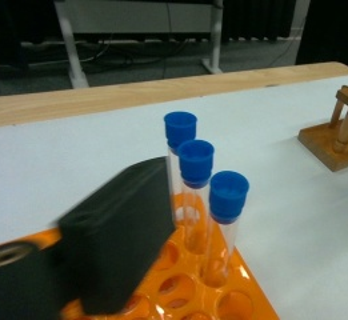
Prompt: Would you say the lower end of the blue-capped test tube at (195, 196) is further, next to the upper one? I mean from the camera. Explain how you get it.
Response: Ends: lower (195, 254); upper (196, 140)
Axis, upper to lower (right, down, forward): (0.03, 0.75, 0.66)
Result: Yes.

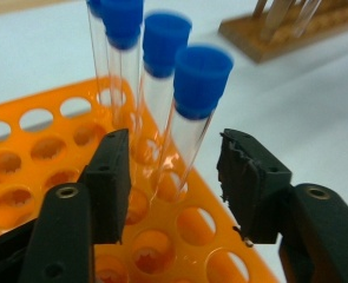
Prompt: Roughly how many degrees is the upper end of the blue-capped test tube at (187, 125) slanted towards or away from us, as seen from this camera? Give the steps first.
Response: Ends: upper (208, 46); lower (167, 200)
Axis, lower to upper (right, down, forward): (0.14, -0.61, -0.78)
Result: 53° towards.

